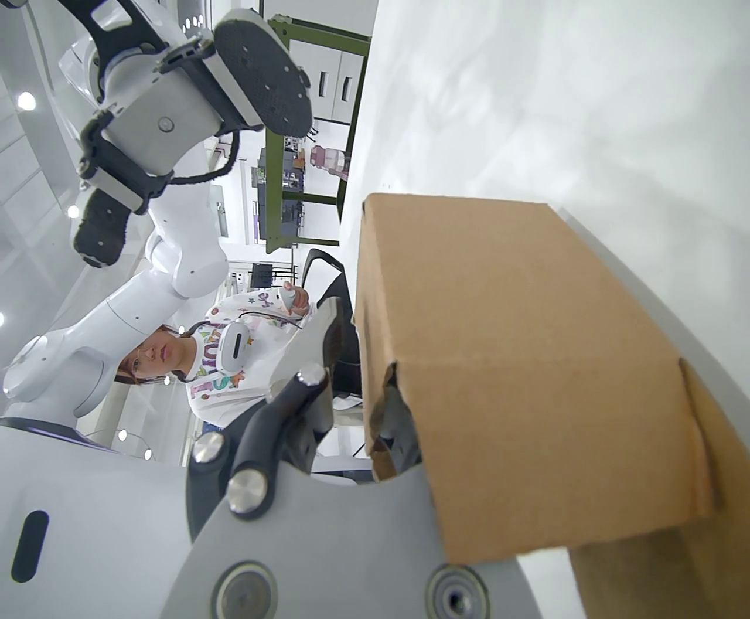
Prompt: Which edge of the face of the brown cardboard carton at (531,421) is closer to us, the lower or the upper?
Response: Lower.

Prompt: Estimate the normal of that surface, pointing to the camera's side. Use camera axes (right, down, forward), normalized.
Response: x=-0.02, y=-0.52, z=-0.85

